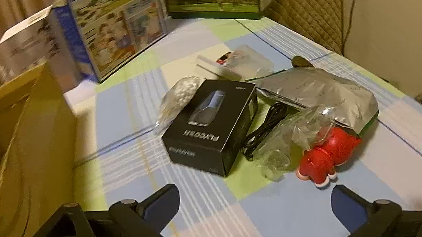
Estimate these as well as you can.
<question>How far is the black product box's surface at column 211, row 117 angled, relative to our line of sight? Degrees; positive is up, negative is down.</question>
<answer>49</answer>
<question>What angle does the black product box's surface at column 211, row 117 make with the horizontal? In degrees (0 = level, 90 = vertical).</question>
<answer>1°.</answer>
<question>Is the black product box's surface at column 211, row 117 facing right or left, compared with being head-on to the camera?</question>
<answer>Left.</answer>
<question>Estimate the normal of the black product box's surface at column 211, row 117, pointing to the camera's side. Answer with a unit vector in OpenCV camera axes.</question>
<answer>(-0.18, -0.74, -0.65)</answer>
